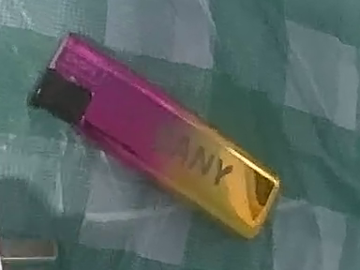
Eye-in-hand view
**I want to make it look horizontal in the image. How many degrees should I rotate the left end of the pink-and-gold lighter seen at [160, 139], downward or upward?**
Turn it down by 35 degrees.

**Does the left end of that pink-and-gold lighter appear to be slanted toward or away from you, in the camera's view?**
Toward.

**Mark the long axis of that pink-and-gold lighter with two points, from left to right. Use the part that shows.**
[47, 64] and [267, 218]

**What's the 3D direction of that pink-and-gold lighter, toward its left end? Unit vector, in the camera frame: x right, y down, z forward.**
[-0.77, -0.52, -0.37]

